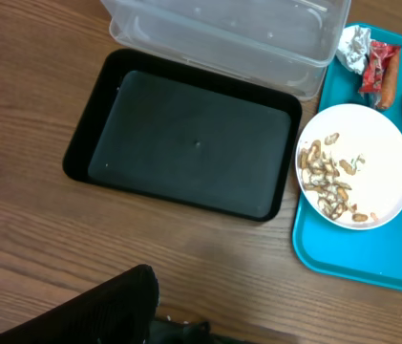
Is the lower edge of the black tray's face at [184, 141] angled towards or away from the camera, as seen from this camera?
Towards
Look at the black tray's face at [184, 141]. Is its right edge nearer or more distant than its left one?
Nearer
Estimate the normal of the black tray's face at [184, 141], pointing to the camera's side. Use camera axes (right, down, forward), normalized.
x=-0.13, y=-0.22, z=-0.97
